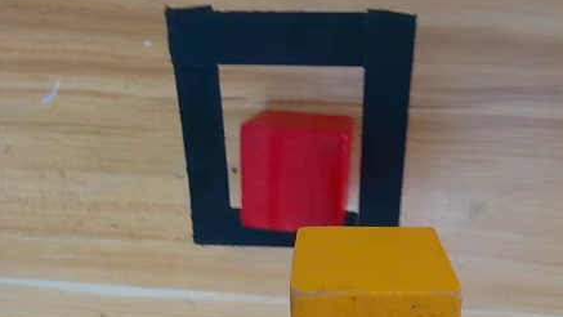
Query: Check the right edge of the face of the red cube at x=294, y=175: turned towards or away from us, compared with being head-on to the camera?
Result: Towards
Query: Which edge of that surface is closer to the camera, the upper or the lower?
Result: Upper
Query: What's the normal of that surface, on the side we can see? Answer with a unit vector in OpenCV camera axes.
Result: (-0.20, 0.23, -0.95)
